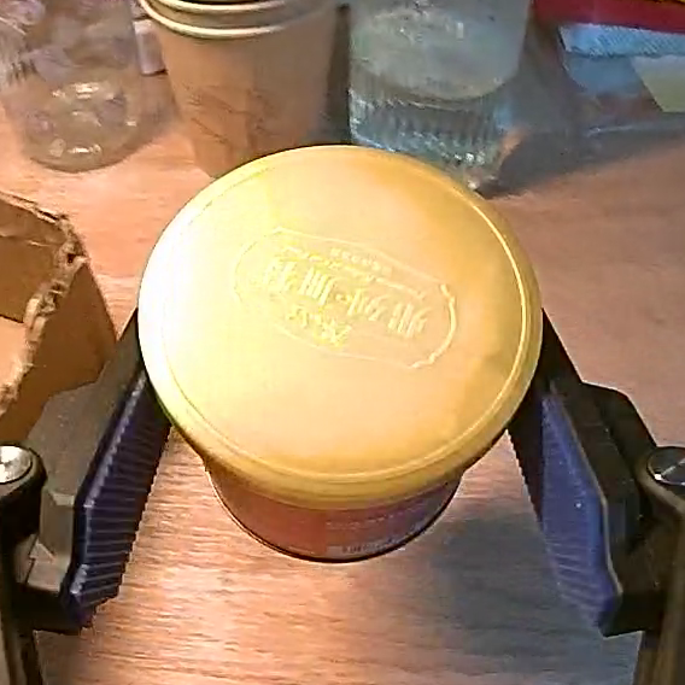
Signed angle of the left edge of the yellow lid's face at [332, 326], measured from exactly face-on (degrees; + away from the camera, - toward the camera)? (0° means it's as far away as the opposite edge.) -2
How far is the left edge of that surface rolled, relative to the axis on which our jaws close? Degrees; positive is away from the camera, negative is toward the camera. -2
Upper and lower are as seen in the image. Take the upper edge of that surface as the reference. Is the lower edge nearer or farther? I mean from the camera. nearer
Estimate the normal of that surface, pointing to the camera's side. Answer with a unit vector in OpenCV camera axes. [0.04, -0.41, -0.91]
